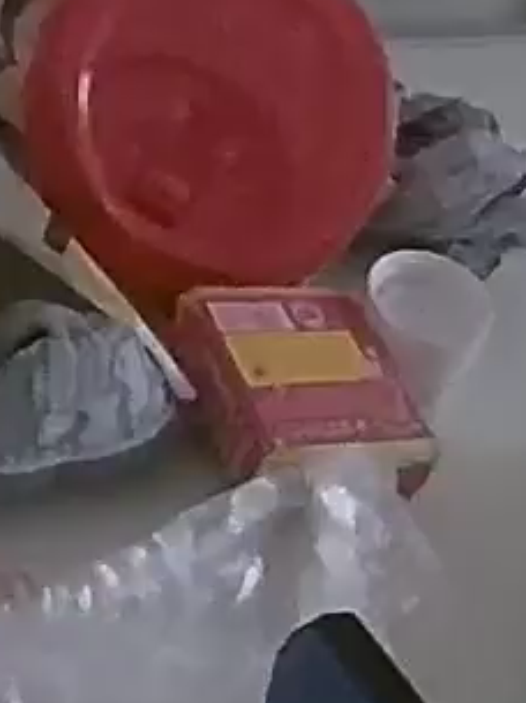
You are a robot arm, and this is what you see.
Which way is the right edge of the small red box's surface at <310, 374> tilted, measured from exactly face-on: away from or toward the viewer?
away from the viewer
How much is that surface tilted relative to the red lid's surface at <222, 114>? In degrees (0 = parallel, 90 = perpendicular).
51°
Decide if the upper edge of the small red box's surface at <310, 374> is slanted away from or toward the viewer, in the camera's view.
away from the viewer
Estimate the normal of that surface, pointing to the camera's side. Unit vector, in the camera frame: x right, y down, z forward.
[0.35, -0.70, -0.62]
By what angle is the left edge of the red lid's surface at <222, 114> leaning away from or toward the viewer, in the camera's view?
toward the viewer by 10°
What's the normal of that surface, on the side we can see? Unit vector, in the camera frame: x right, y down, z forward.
[0.20, 0.07, -0.98]
